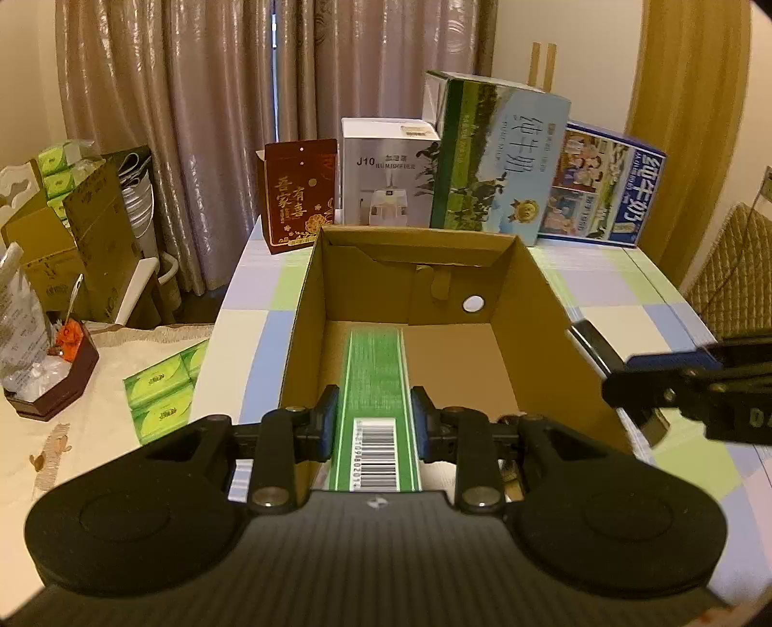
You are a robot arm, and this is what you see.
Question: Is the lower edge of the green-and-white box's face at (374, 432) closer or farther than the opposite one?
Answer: closer

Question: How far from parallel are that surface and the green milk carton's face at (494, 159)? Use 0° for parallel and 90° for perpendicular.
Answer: 76°

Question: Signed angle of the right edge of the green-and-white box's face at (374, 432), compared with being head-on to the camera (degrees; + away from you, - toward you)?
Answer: -2

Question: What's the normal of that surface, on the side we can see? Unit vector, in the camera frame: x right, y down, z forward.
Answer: [0.00, -0.87, -0.50]

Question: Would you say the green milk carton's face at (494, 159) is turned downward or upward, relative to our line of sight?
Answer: downward

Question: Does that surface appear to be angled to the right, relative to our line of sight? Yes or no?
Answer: yes

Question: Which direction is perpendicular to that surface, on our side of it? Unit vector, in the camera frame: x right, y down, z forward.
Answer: [0.15, 0.69, -0.71]

